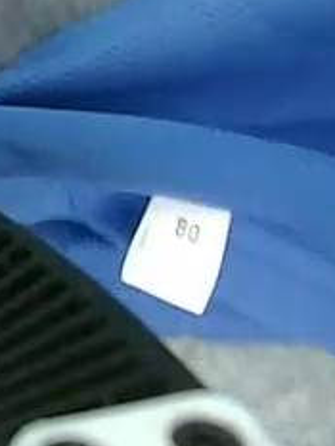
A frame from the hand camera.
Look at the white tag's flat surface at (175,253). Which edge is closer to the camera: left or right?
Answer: Left.
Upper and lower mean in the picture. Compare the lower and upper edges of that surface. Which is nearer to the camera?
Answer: Upper.
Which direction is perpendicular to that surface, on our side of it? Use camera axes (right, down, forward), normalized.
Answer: (0.24, 0.53, -0.81)
